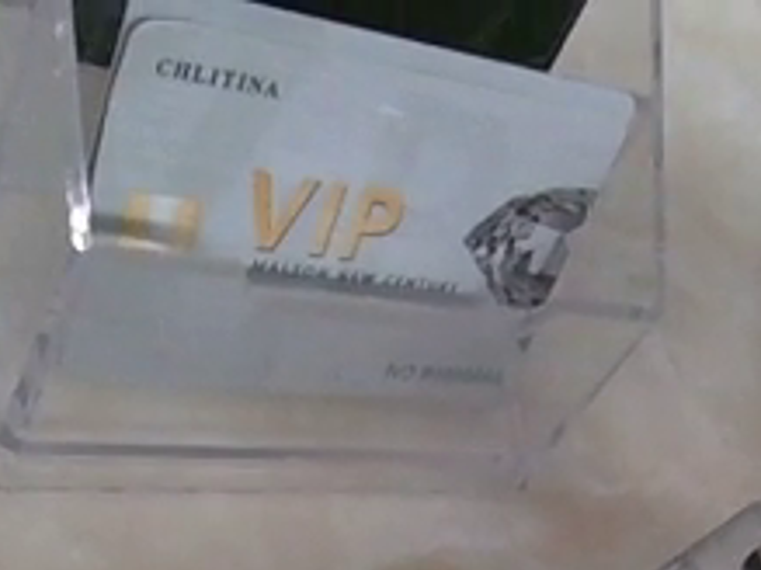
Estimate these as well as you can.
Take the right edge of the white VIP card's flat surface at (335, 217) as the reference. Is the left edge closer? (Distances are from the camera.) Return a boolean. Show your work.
Normal (right, down, forward): (0.42, 0.55, -0.73)
Result: True
